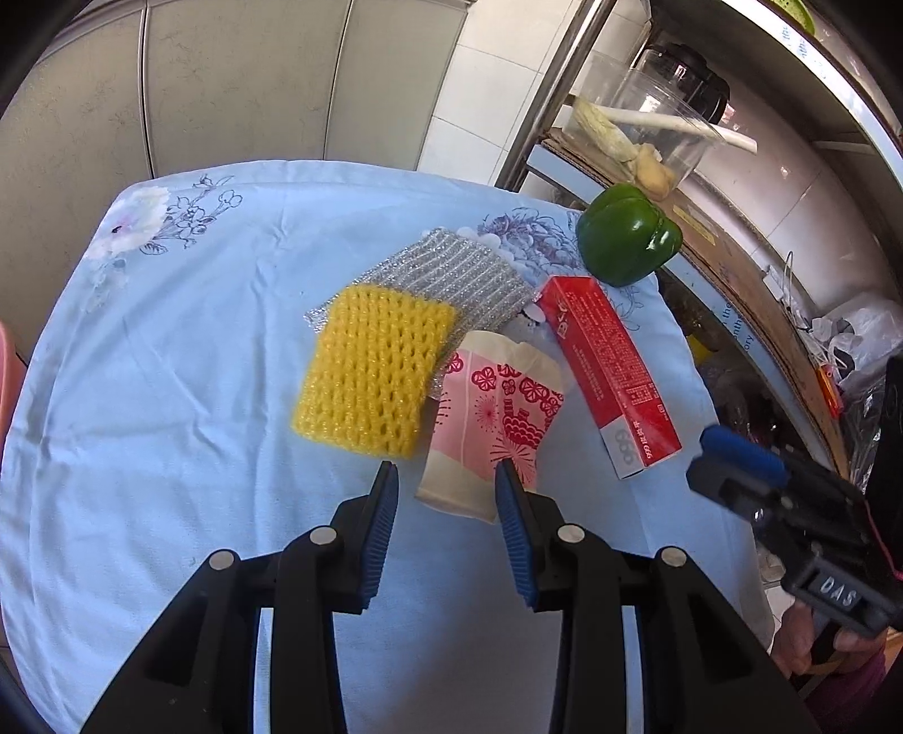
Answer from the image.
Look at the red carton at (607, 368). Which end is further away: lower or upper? upper
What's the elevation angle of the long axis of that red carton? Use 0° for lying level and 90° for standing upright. 1°
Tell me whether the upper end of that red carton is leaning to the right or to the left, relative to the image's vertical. left
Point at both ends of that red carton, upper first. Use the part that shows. (555, 275) and (651, 465)
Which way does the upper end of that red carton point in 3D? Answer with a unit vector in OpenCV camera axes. (-0.28, -0.84, 0.46)
